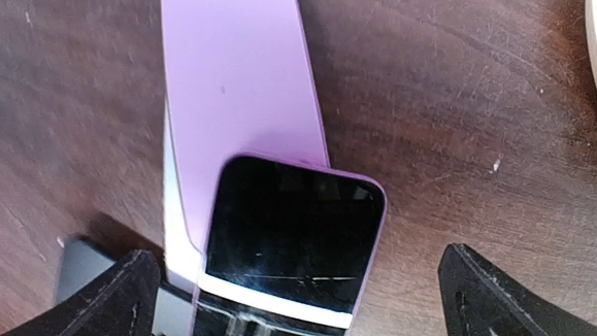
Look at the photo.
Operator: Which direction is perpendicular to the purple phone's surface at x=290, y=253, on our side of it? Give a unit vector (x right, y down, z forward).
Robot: (-0.04, 0.03, -1.00)
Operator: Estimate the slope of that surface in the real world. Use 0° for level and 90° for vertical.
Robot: 1 degree
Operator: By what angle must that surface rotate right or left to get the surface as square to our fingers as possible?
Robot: turn it 3 degrees right
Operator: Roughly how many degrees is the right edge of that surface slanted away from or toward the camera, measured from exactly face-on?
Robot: 4 degrees toward the camera
